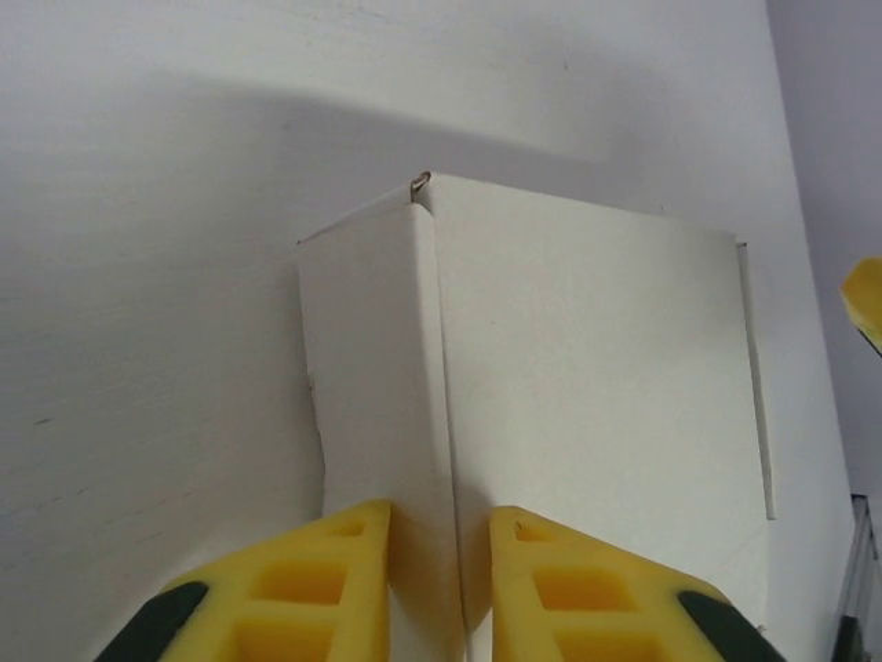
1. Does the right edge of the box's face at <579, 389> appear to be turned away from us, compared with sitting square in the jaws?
yep
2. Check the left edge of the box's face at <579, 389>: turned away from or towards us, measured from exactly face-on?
towards
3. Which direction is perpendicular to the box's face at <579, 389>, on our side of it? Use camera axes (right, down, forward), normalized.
x=0.66, y=-0.07, z=-0.75
